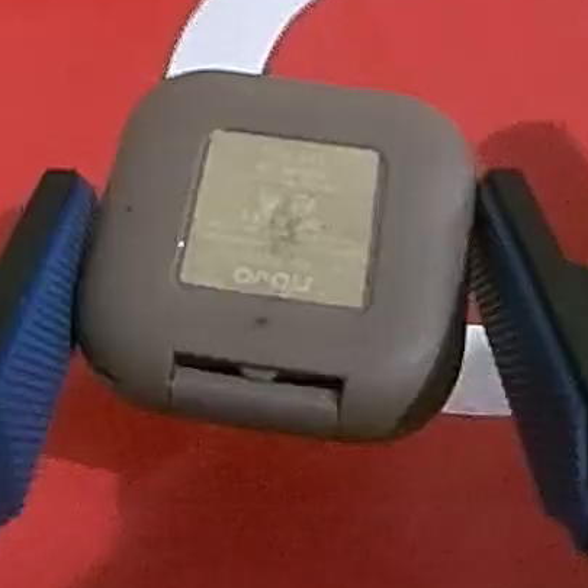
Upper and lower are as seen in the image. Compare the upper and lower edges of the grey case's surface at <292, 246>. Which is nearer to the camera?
lower

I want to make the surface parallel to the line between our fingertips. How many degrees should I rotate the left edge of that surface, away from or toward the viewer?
turn it 1° away from the viewer

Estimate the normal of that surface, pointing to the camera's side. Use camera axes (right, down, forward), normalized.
(0.05, -0.31, -0.95)

